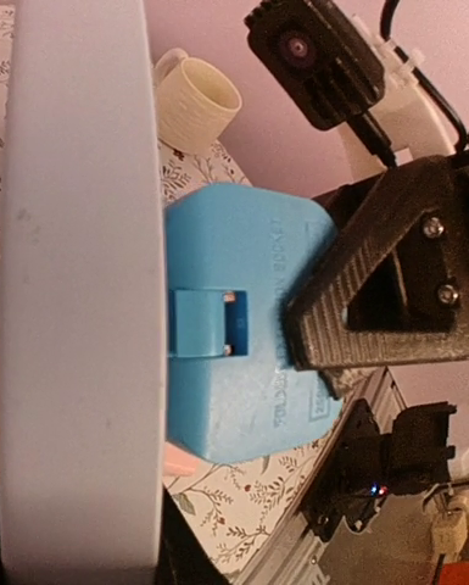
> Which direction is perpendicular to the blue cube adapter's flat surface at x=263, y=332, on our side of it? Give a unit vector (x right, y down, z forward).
x=0.60, y=-0.11, z=-0.79
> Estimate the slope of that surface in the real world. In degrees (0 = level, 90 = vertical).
18°
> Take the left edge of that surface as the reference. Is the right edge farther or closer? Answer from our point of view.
Farther
